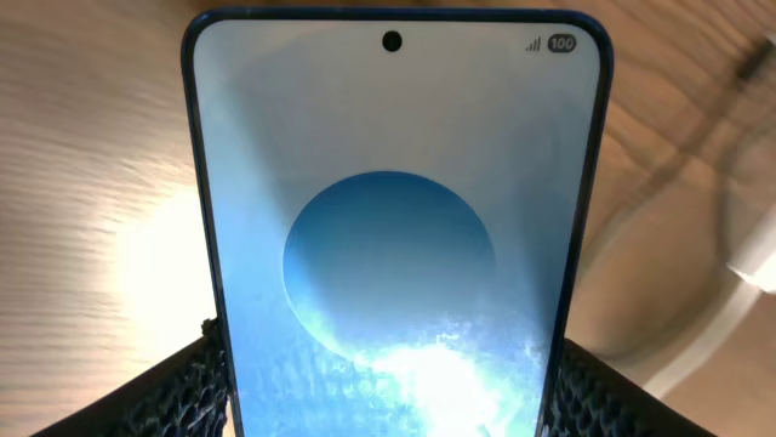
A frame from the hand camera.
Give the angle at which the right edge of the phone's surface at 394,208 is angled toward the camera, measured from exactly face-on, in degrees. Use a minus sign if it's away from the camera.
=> -1
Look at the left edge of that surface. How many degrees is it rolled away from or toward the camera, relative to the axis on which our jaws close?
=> 0°
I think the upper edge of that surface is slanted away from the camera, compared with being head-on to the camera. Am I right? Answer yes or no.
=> No
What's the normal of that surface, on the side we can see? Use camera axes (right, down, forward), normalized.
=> (0.00, 0.32, -0.95)
